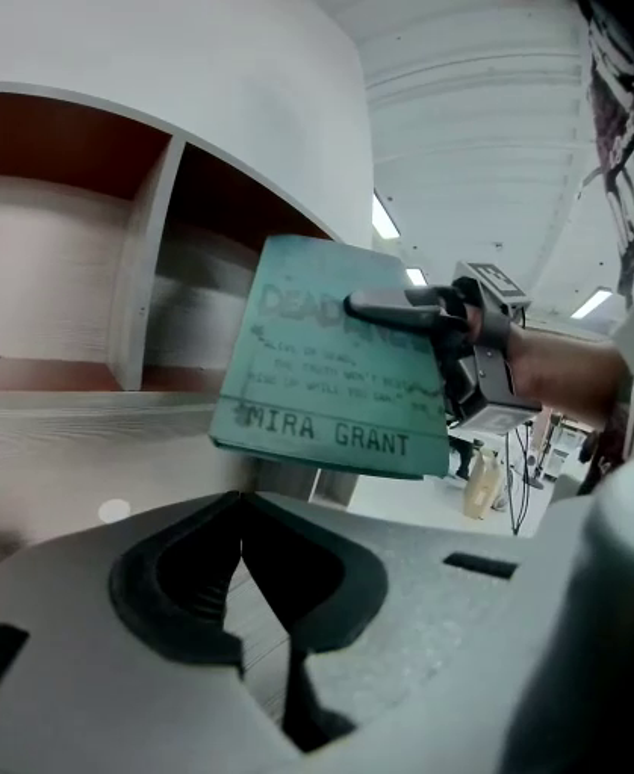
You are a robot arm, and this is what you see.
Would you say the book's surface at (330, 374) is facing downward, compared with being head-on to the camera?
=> nope
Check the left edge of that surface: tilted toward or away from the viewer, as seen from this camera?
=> toward the viewer
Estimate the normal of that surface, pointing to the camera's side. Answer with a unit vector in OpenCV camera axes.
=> x=0.27, y=-0.44, z=-0.86
